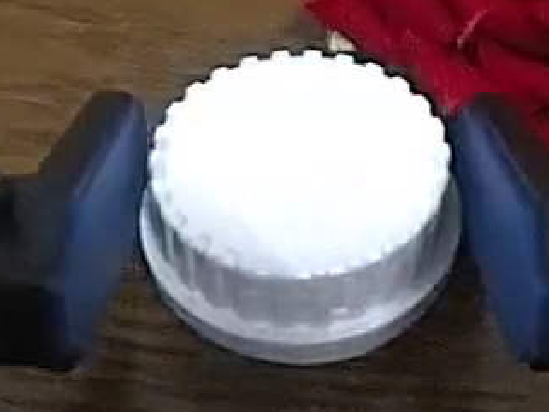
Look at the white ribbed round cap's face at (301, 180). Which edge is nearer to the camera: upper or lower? lower
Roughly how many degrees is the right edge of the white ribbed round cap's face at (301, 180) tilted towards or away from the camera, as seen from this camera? 1° towards
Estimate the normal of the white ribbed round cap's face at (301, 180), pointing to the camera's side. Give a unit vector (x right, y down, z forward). [-0.03, -0.56, -0.83]
